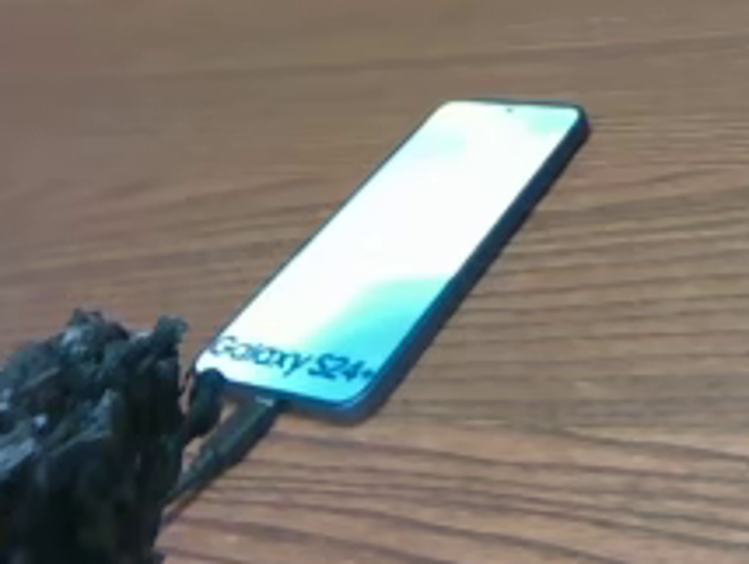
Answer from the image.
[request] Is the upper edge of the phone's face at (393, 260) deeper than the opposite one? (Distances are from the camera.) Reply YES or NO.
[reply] YES
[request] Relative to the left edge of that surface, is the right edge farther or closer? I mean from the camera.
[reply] Closer.
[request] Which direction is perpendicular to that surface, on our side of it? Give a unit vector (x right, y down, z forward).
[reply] x=-0.36, y=-0.74, z=-0.57
